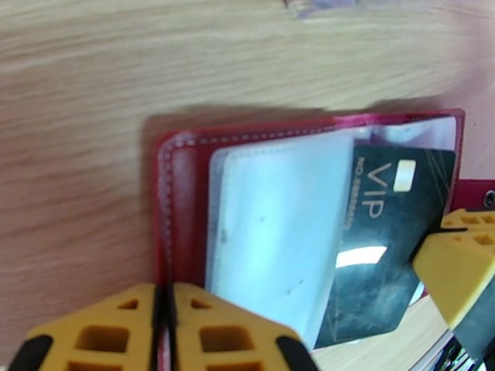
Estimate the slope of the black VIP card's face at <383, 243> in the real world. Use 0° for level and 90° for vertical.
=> 18 deg
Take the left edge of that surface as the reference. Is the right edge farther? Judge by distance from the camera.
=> Yes
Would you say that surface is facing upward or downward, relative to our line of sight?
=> Downward
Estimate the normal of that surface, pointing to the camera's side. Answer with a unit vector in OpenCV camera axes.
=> x=0.23, y=0.31, z=-0.92
